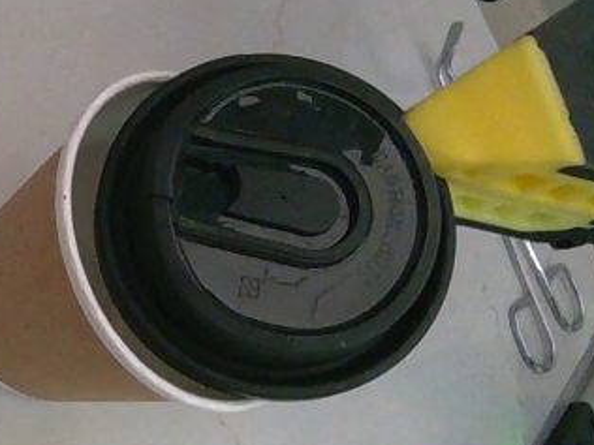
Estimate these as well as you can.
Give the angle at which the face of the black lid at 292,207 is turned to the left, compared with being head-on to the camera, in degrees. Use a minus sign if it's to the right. -27
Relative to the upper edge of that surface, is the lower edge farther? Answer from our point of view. No.
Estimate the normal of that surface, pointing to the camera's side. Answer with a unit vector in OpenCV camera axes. (0.45, -0.19, -0.87)
